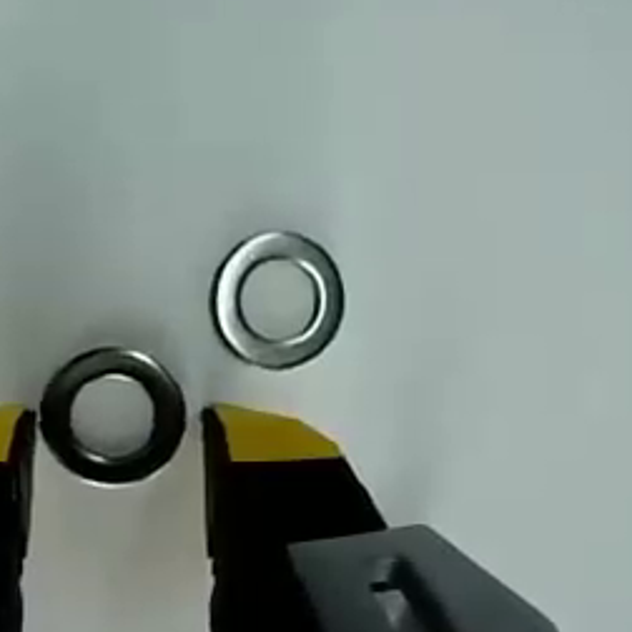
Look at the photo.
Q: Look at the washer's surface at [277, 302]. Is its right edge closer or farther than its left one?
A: farther
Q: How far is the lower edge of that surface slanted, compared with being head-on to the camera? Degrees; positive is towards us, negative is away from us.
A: 5
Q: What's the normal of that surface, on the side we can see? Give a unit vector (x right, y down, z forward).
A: [0.36, -0.05, -0.93]
